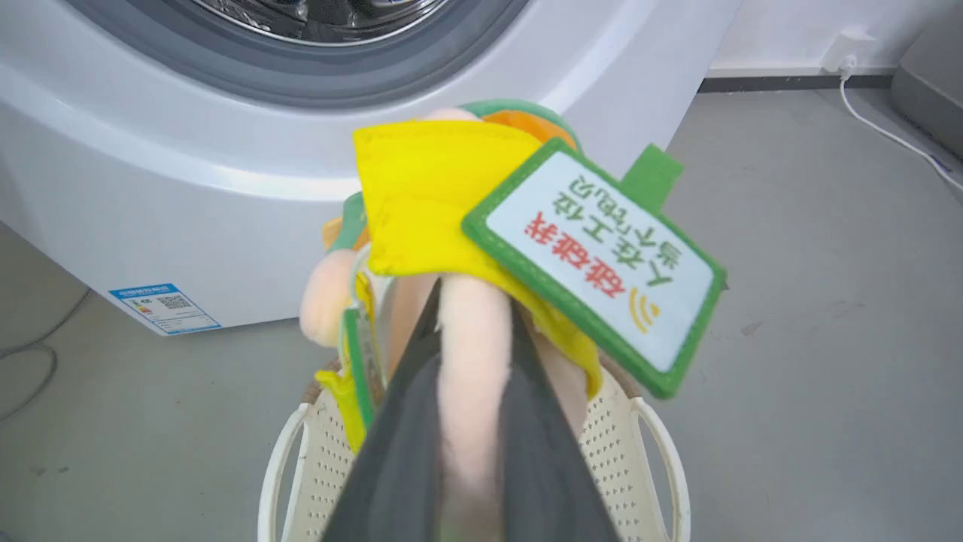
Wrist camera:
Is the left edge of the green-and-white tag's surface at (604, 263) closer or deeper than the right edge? Closer
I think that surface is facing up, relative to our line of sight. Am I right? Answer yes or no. Yes
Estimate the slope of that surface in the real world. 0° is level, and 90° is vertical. 13°
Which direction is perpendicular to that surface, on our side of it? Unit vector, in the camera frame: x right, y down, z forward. x=0.19, y=-0.41, z=-0.89
